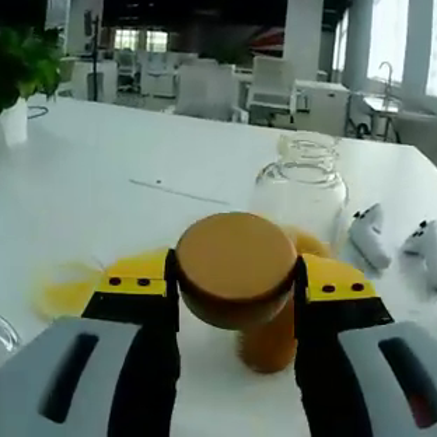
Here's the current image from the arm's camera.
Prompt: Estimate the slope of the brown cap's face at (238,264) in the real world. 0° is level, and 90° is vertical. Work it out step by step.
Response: Normal (right, down, forward): x=0.01, y=-0.61, z=-0.79
Up: x=0.05, y=-0.85, z=-0.52
Result: 21 degrees

